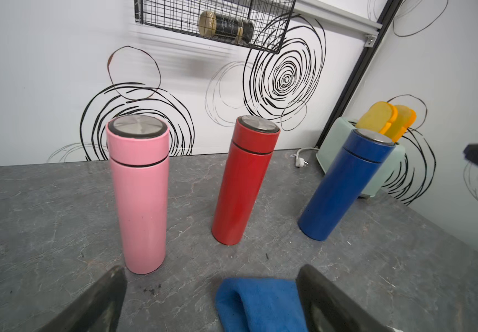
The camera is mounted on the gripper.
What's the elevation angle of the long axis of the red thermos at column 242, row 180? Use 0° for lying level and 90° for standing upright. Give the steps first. Ends: upper column 261, row 117; lower column 222, row 243
Axis, lower to upper (right, down, forward): [0.25, -0.83, -0.50]
Up: [0.24, -0.83, -0.51]
Result: 89 degrees
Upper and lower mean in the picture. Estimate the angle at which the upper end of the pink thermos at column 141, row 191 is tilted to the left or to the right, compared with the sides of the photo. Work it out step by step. Ends: upper column 137, row 114; lower column 146, row 273
Result: to the left by 3 degrees
